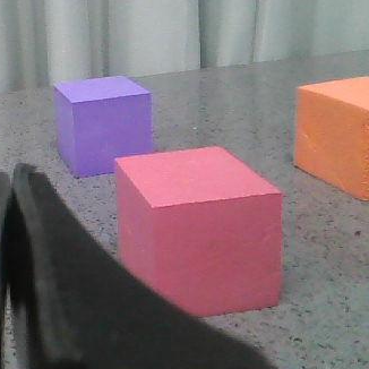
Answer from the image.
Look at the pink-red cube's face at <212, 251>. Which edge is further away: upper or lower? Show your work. Normal (right, down, forward): x=0.35, y=0.40, z=-0.85
Result: Lower.
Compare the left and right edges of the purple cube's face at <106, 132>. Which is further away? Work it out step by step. Normal (right, down, forward): x=0.41, y=0.39, z=-0.82
Result: Right.
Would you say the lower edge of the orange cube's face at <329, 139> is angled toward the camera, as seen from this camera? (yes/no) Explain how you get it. Normal (right, down, forward): x=-0.88, y=0.20, z=-0.42
Result: No.
